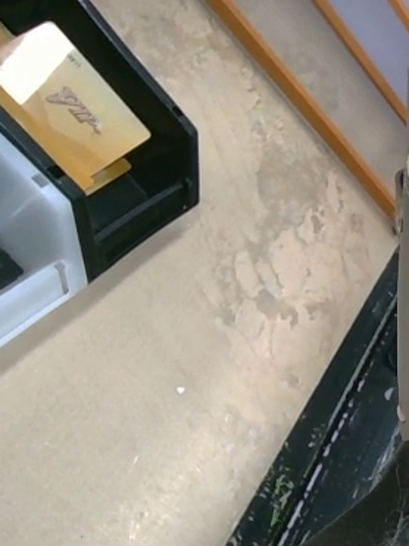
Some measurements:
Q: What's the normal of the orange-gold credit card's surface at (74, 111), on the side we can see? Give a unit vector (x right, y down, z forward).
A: x=0.17, y=-0.05, z=-0.98
